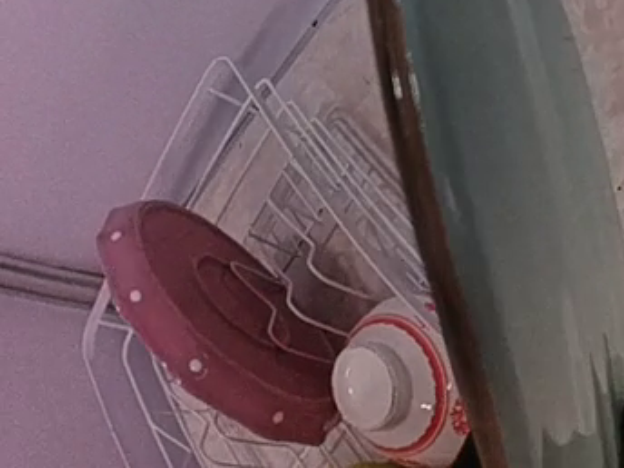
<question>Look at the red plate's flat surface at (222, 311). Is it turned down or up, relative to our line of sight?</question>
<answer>up</answer>
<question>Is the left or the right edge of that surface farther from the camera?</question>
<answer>right</answer>
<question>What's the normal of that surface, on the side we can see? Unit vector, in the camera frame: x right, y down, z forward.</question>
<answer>[0.66, -0.71, -0.25]</answer>
